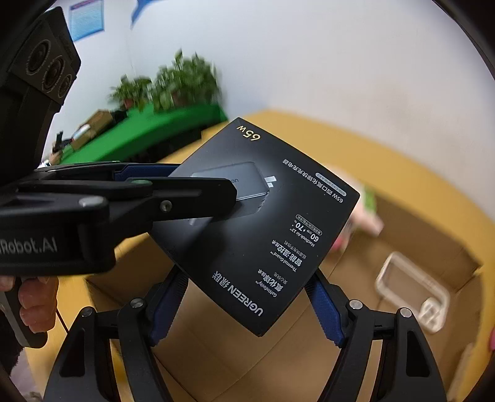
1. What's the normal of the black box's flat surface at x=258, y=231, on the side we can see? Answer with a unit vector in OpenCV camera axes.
x=-0.04, y=-0.41, z=-0.91
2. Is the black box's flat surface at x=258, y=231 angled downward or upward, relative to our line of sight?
Up.
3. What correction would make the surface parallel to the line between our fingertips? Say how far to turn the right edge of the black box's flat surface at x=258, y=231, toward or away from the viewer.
Turn it 3 deg away from the viewer.
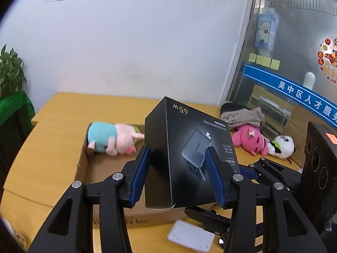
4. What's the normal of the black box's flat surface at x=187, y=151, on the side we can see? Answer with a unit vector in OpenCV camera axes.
x=0.54, y=-0.37, z=-0.76
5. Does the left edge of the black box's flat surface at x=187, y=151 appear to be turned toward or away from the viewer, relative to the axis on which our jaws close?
Toward.
